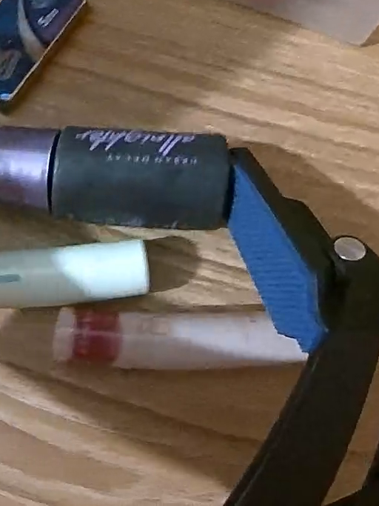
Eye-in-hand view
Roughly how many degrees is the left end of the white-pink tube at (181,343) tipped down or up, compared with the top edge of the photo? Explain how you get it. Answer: Ends: left (53,333); right (308,337)
Result: 1° up
